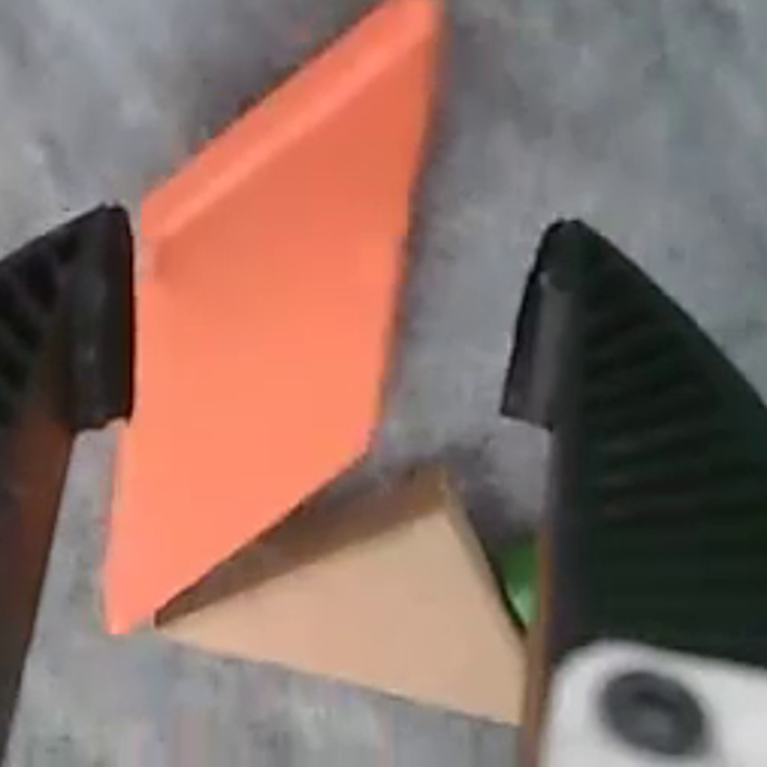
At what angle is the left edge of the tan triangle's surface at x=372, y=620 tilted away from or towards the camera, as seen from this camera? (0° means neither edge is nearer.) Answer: 5° towards the camera
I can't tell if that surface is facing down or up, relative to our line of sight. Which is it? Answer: down
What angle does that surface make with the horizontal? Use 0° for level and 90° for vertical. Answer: 2°
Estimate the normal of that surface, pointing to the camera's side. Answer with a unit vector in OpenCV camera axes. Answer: (0.08, 0.54, -0.84)
